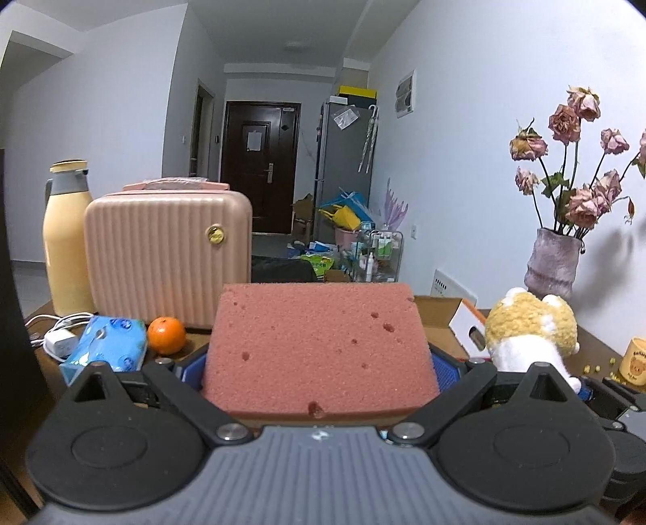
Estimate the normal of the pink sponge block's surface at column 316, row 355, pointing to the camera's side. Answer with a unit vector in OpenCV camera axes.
[0.04, -0.76, -0.65]
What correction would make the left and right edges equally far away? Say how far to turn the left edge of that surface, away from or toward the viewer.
Turn it away from the viewer by 2 degrees
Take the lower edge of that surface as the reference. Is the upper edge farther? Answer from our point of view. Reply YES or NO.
YES
